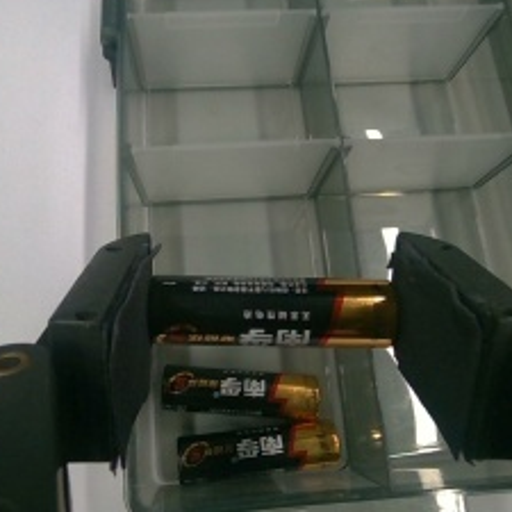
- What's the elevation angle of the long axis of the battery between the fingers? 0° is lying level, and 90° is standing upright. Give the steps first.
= Ends: left (149, 310); right (395, 316)
Axis, right to left (right, down, forward): x=-1.00, y=-0.02, z=-0.07
Up: x=0.09, y=-0.26, z=-0.96
Result: 1 deg
